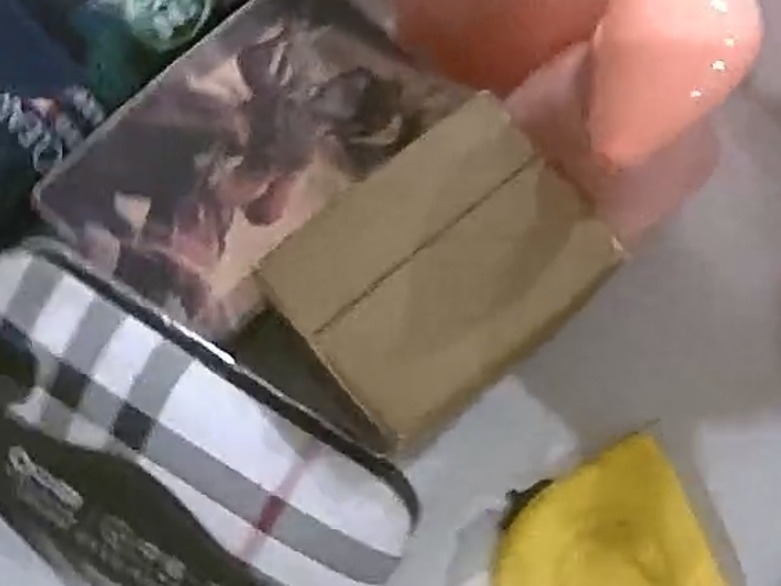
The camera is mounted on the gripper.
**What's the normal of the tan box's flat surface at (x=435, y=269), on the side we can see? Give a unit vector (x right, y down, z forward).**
[0.04, -0.18, -0.98]

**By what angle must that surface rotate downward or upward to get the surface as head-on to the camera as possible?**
turn it downward by 12 degrees

